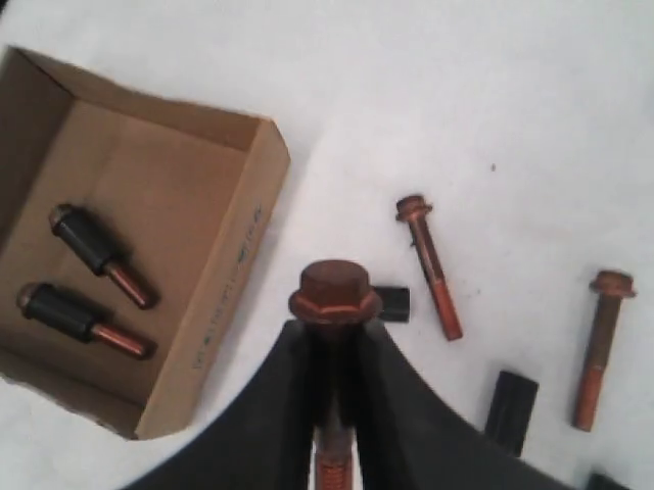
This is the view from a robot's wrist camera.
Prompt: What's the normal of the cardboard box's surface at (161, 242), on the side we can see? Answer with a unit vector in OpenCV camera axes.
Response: (-0.09, -0.21, -0.97)

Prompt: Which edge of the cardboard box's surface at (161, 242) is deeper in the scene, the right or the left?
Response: the left edge

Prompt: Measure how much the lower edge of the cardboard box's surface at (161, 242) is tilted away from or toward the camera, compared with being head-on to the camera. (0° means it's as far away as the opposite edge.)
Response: 14° toward the camera

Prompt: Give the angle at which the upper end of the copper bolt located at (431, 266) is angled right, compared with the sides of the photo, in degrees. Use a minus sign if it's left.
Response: -18

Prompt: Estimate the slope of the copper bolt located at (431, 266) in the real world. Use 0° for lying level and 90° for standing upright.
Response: 1°

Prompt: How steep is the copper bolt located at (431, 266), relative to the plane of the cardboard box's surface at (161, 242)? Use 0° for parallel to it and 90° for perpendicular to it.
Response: 0°

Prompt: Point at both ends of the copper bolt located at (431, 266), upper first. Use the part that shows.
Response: (408, 196) and (455, 339)

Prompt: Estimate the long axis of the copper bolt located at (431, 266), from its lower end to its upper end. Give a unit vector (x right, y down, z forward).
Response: (-0.26, -0.94, 0.22)

